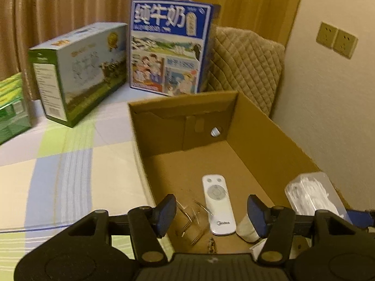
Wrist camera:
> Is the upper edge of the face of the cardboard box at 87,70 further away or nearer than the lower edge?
Nearer
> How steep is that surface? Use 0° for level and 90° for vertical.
90°
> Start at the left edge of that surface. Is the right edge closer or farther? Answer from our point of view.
Farther
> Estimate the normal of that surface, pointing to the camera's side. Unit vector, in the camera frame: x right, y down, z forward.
(0.95, 0.27, -0.18)
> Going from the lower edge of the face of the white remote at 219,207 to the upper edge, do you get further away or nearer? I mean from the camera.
Further away
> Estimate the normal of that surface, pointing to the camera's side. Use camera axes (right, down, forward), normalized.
(0.06, -0.74, -0.67)
